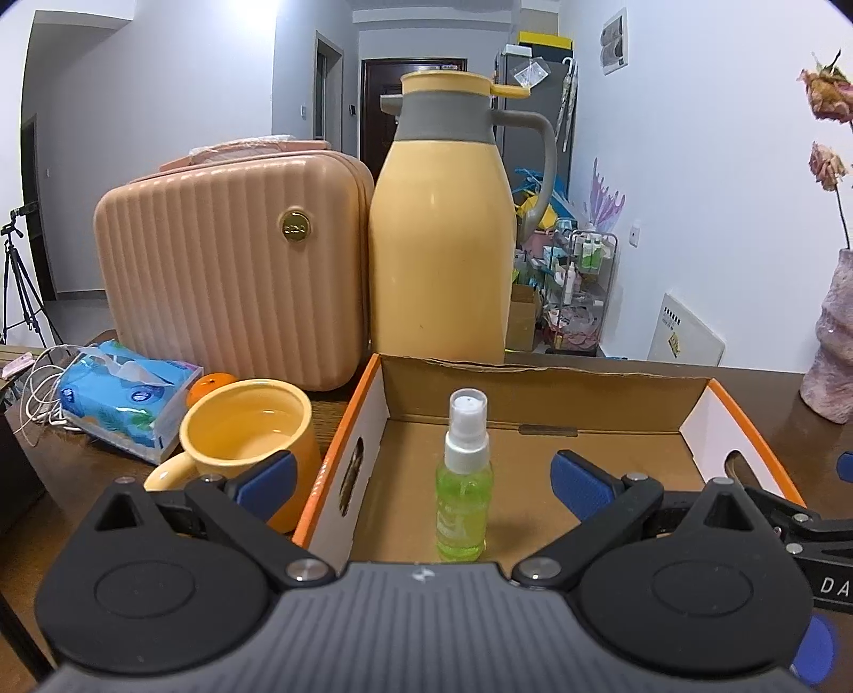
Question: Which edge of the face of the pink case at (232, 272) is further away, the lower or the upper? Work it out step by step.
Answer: Normal (right, down, forward): [-0.02, 0.46, -0.89]
Result: Lower

